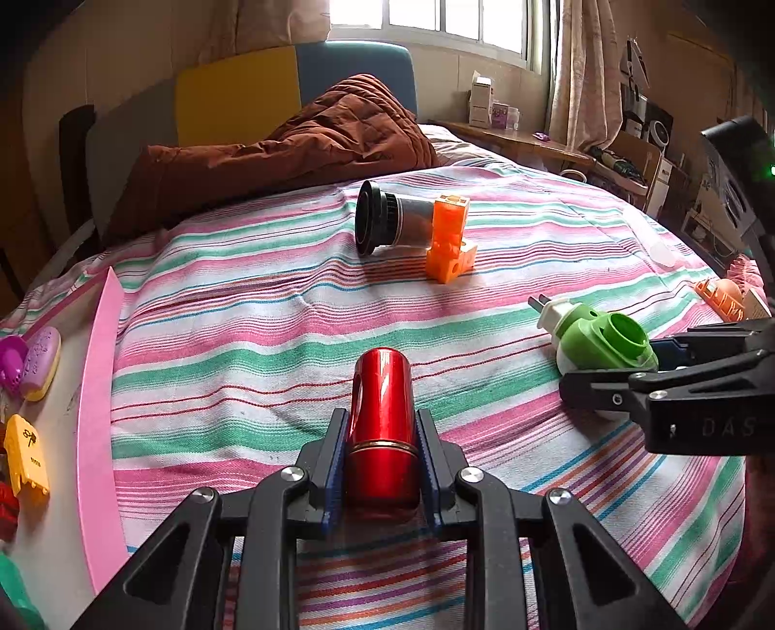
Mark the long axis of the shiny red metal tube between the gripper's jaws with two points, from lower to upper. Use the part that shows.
x=379, y=512 and x=385, y=347
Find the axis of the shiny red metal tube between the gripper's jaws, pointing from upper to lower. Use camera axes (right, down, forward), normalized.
[-0.02, 0.63, -0.78]
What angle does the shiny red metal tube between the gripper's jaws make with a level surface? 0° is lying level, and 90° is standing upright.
1°
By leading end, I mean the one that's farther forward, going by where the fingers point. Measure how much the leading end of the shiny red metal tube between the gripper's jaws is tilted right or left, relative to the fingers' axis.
3° right
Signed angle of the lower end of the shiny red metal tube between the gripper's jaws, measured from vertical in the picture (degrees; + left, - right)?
2
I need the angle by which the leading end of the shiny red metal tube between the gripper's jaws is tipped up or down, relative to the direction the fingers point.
28° up
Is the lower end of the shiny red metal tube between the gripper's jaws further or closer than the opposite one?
Closer
